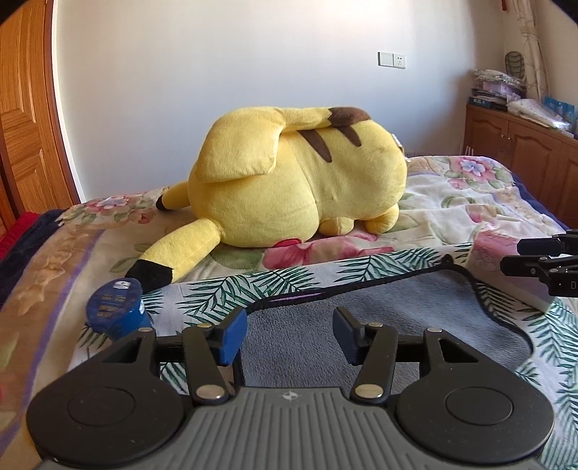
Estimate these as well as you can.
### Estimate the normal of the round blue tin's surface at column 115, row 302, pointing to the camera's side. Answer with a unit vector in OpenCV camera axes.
x=0.02, y=-0.84, z=-0.55

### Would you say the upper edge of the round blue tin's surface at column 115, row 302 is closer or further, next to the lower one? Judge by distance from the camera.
Further

